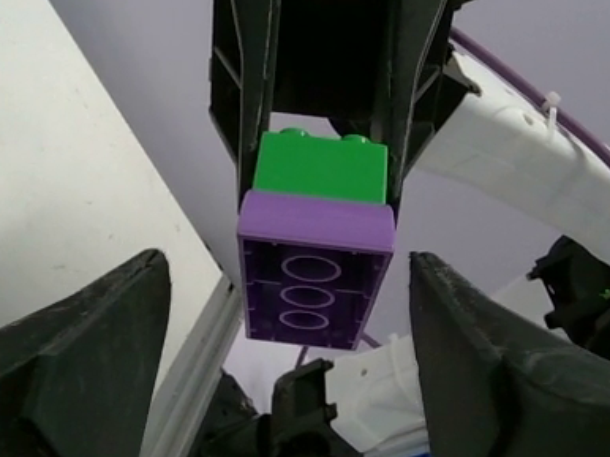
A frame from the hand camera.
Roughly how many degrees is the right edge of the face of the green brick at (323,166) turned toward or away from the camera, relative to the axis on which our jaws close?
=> away by 3°
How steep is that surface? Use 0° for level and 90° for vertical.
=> 59°
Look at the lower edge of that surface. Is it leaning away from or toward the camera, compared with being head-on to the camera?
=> toward
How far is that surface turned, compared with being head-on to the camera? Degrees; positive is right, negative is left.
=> 5
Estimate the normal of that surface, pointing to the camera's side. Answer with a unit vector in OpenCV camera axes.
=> (0.04, -0.63, -0.77)
